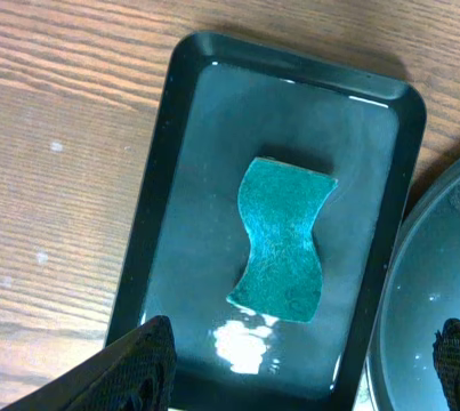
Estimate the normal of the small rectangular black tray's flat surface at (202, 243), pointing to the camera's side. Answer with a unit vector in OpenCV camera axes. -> (-0.16, 0.03, -0.99)
